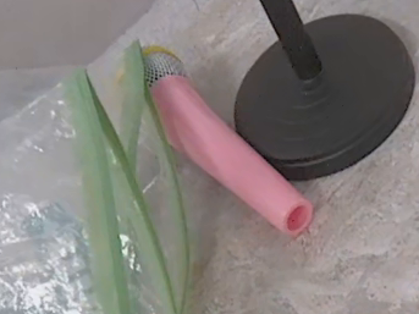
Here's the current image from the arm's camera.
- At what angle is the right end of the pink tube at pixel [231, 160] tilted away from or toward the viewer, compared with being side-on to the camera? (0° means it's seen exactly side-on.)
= 43° toward the viewer
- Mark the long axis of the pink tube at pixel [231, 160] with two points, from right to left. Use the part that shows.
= [305, 228] and [151, 87]
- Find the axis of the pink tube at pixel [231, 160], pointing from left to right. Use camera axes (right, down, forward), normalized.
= (0.55, 0.48, -0.68)
